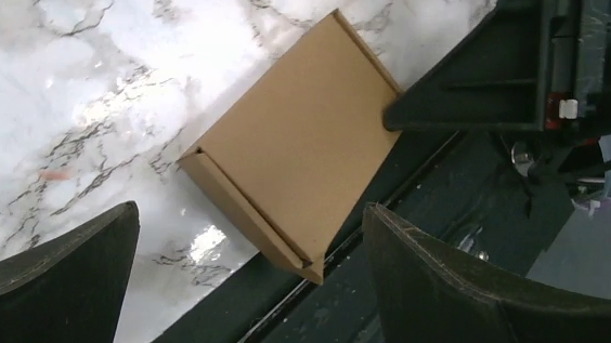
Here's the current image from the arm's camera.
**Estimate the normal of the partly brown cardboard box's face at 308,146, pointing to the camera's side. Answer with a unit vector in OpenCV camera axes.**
(0.53, -0.20, -0.82)

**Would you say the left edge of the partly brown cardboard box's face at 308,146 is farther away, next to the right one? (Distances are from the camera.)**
No.

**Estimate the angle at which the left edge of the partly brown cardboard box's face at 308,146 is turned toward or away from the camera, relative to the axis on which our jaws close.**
Toward by 27 degrees.

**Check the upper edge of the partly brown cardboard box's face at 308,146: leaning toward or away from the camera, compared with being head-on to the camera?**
Away.

